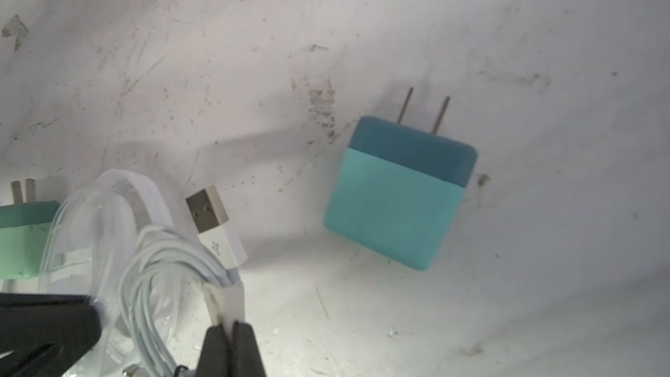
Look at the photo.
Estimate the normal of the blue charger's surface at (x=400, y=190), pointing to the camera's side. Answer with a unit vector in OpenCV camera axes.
x=-0.08, y=-0.07, z=-0.99
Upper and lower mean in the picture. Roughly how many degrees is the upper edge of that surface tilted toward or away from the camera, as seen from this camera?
Away from the camera by 4 degrees
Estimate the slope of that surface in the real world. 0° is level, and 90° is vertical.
4 degrees
